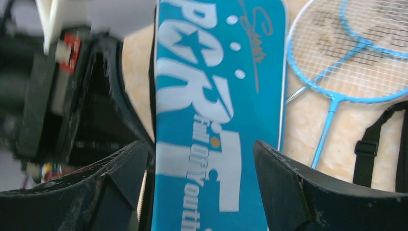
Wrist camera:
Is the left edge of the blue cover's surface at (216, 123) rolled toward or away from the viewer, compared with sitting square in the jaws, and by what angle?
toward the viewer by 25°
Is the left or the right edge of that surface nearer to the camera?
the left edge
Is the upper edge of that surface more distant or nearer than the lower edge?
more distant
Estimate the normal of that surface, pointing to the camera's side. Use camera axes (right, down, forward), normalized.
[0.43, -0.39, -0.81]
